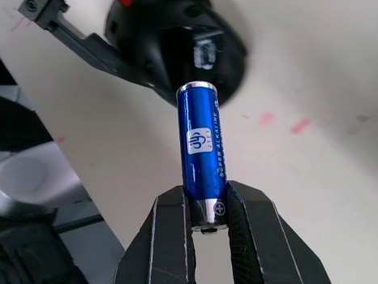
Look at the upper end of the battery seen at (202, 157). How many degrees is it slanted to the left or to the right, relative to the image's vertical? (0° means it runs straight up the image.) To the left by 5 degrees
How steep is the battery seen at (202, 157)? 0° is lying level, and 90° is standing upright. 13 degrees
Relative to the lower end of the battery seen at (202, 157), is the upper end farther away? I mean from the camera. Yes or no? Yes
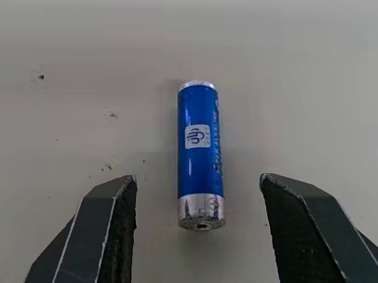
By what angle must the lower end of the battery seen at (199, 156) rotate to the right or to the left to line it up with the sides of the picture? Turn it to the left by 2 degrees
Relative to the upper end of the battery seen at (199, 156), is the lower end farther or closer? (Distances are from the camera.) Closer
